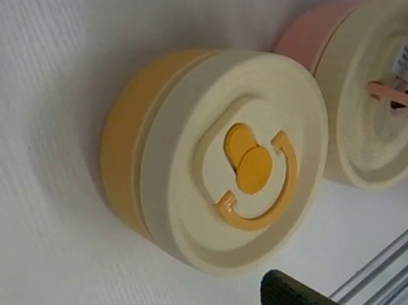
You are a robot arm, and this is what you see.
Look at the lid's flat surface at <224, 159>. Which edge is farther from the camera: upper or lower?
the lower edge
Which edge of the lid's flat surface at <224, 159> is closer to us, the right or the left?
the left edge
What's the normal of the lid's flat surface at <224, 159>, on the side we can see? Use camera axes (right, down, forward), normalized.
[0.67, 0.19, -0.72]
